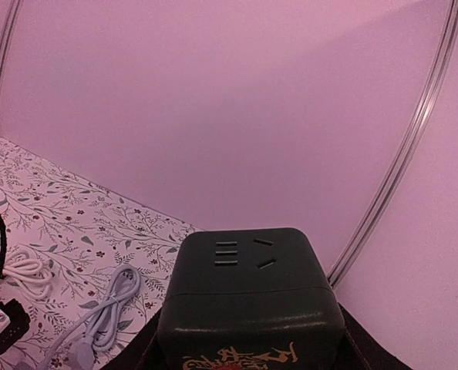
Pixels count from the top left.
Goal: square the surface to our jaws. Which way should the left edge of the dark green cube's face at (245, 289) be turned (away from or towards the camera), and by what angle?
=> 0 degrees
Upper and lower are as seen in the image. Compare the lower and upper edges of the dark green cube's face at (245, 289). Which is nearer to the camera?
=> lower
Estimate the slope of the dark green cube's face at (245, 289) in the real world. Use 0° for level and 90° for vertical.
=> 23 degrees
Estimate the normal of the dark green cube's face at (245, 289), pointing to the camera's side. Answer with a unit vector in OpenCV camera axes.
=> (-0.05, -0.93, -0.36)
